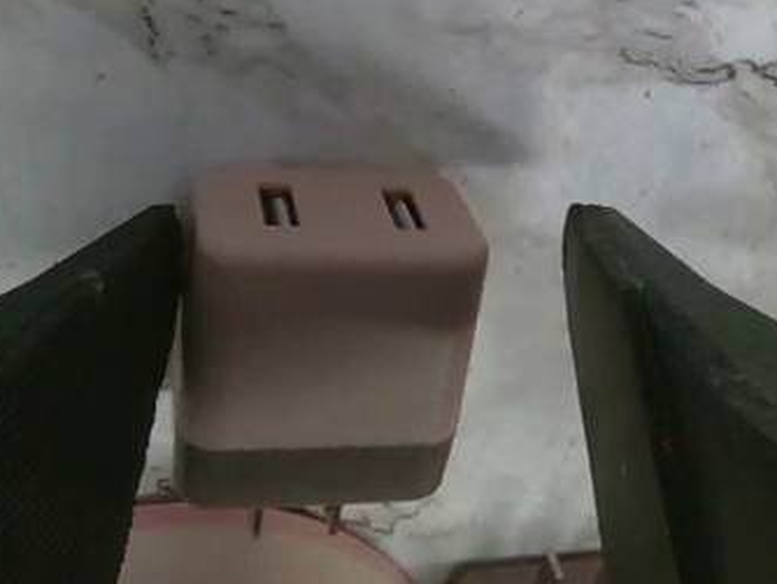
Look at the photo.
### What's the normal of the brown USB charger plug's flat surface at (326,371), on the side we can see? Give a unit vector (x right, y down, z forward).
[0.10, 0.55, -0.83]

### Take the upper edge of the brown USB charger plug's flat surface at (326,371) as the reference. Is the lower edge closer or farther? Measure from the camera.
Farther

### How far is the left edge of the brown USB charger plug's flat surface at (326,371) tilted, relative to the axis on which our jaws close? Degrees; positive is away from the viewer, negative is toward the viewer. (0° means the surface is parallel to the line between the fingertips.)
-7

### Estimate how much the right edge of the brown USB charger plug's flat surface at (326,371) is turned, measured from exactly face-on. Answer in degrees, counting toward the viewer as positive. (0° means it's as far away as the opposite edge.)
-4

